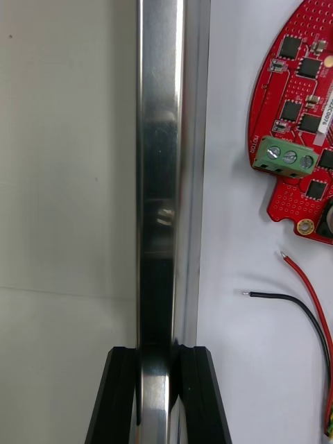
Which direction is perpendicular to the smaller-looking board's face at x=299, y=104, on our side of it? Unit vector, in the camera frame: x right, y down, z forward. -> [-0.09, 0.23, -0.97]
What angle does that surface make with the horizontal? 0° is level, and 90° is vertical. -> 7 degrees
